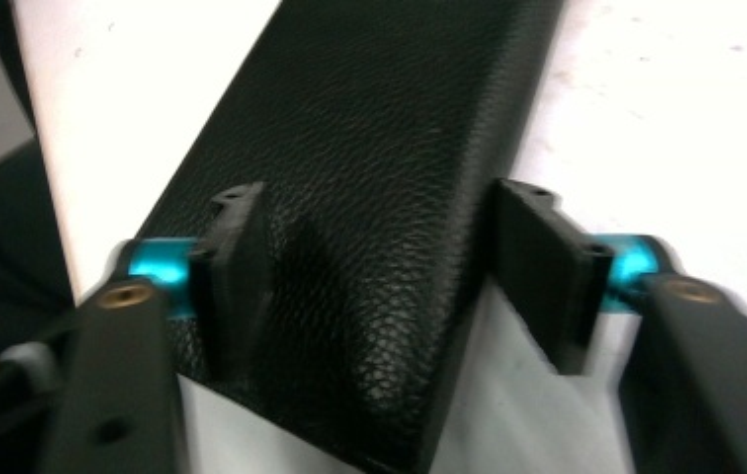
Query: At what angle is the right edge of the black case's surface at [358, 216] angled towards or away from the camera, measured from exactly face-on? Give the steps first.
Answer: Normal (right, down, forward): [-0.23, -0.38, -0.89]
Result: Towards by 17°
